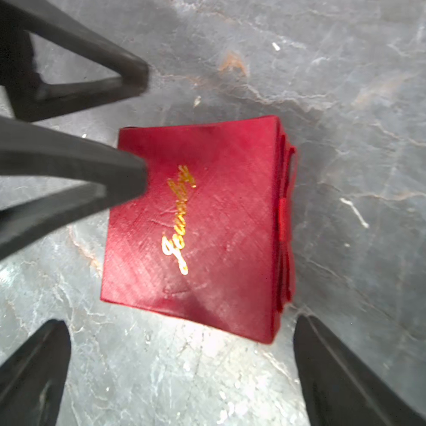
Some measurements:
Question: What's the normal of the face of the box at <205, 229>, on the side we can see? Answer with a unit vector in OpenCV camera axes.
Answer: x=-0.32, y=-0.05, z=-0.95

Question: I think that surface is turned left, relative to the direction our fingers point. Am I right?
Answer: Yes

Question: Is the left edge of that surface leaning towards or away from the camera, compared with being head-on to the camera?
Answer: Away from the camera

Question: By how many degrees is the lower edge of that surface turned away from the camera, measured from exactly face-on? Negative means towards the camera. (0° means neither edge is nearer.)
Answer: 0

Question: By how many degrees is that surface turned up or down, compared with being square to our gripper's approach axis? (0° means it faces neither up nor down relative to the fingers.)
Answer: Up by 38 deg

